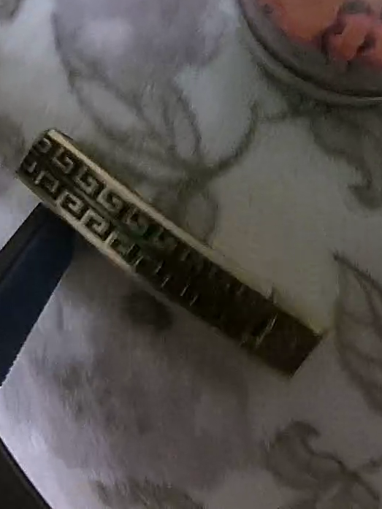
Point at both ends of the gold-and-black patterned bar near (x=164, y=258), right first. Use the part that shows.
(x=309, y=356) and (x=32, y=144)
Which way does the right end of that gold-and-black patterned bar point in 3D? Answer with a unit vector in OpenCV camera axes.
(0.80, 0.60, -0.04)
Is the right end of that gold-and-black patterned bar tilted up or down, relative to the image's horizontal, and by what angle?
Down by 37°
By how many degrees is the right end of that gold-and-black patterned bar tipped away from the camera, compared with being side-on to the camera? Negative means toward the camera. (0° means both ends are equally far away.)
-5
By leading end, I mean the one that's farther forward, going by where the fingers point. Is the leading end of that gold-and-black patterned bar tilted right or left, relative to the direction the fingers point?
Left
